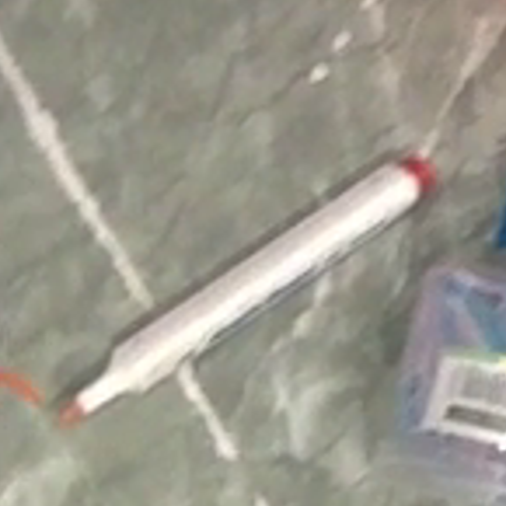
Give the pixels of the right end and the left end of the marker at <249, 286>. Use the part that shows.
<429, 165> and <62, 413>
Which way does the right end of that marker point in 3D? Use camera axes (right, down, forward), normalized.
[0.81, -0.54, 0.23]
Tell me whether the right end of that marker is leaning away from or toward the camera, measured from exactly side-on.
away from the camera
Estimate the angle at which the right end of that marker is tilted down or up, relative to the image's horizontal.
34° up
